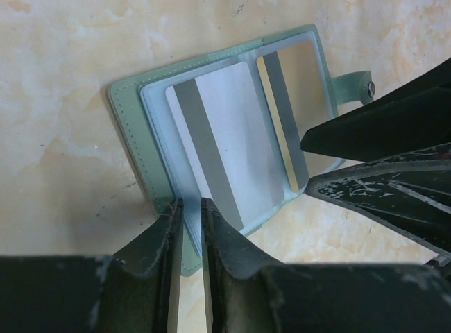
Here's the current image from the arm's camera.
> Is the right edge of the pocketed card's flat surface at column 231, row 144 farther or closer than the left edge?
farther
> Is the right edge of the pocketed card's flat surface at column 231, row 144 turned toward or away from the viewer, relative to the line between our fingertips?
away
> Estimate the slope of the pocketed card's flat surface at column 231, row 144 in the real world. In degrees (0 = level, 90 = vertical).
2 degrees
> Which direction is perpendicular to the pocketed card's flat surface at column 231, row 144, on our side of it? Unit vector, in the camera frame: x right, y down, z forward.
(0.60, 0.01, -0.80)
